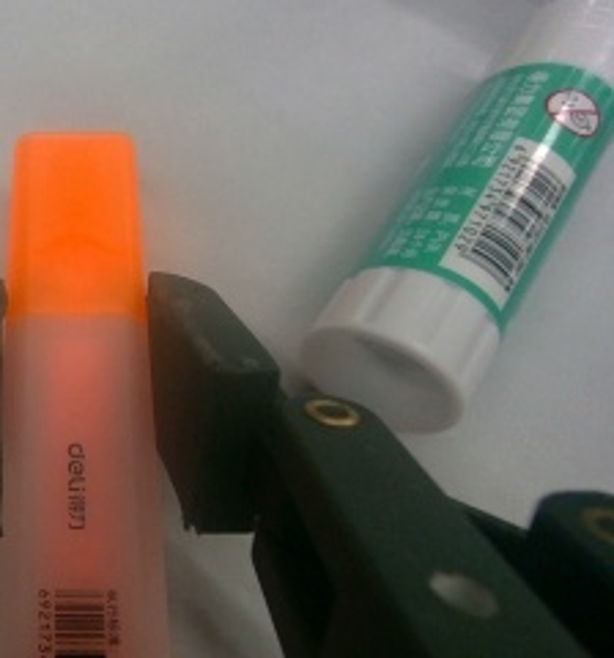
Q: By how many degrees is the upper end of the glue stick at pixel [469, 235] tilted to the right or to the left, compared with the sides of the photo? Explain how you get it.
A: Ends: upper [603, 0]; lower [370, 416]
Result: 29° right
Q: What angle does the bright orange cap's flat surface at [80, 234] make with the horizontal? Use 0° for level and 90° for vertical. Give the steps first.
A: Normal (right, down, forward): x=0.37, y=-0.35, z=-0.86
Up: x=0.37, y=-0.42, z=-0.83
Result: 4°
